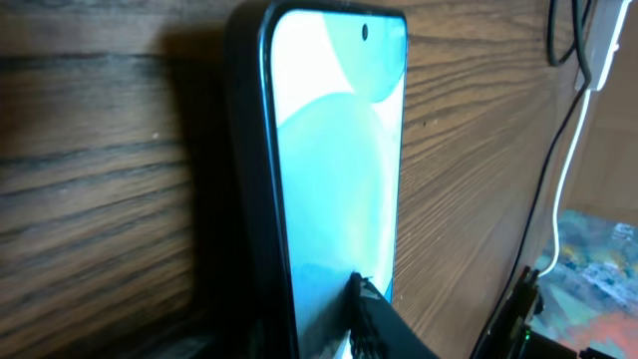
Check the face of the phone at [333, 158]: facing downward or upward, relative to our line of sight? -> Down.
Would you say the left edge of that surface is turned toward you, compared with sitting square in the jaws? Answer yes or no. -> Yes.
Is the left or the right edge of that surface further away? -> Right.
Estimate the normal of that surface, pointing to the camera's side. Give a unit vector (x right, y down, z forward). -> (0.75, 0.19, -0.64)
